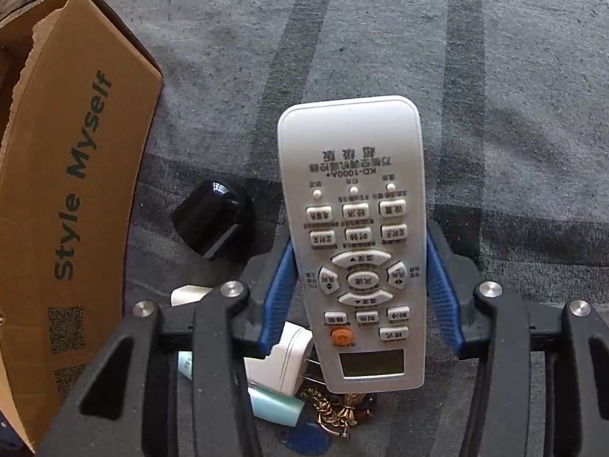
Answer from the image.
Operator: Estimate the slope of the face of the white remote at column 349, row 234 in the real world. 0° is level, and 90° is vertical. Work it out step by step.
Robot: Normal (right, down, forward): x=-0.18, y=0.38, z=-0.91
Up: x=-0.22, y=-0.04, z=-0.97
Result: 24 degrees.
